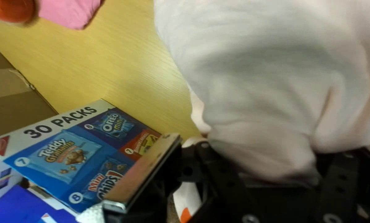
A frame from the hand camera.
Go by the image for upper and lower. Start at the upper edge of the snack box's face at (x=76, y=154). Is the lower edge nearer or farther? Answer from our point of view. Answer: nearer
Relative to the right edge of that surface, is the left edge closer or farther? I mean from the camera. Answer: closer
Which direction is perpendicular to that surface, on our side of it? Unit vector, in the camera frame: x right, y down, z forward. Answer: [0.40, -0.82, -0.40]
